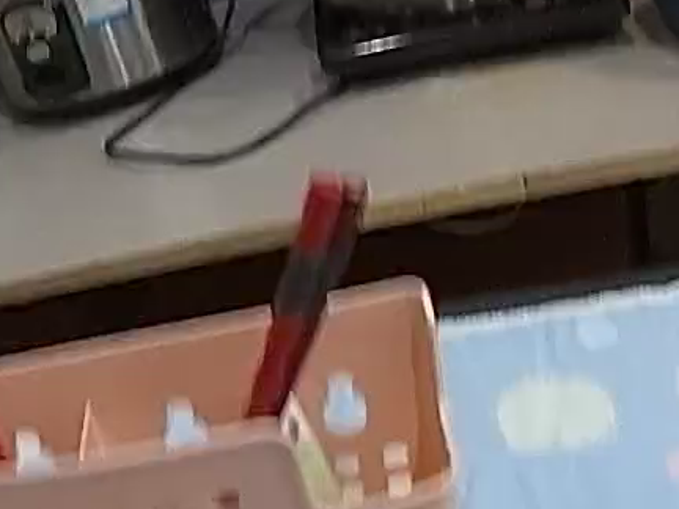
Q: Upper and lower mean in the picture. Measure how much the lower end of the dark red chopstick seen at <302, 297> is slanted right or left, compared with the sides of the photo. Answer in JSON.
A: {"direction": "left", "degrees": 19}
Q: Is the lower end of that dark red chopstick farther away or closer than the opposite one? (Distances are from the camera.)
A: farther away
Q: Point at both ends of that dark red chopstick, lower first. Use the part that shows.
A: <259, 420> and <344, 174>
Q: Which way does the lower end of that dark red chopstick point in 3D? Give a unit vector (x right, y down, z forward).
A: [-0.30, 0.84, 0.46]
